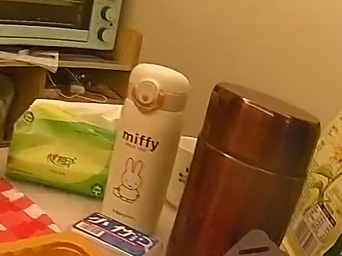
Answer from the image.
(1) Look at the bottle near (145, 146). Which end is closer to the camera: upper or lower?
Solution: Upper
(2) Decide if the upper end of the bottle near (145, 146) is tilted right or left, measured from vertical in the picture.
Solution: Right
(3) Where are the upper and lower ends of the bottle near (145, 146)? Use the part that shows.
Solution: (165, 67) and (123, 226)
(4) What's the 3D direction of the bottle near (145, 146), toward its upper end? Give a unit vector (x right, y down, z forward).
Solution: x=0.28, y=-0.93, z=-0.24
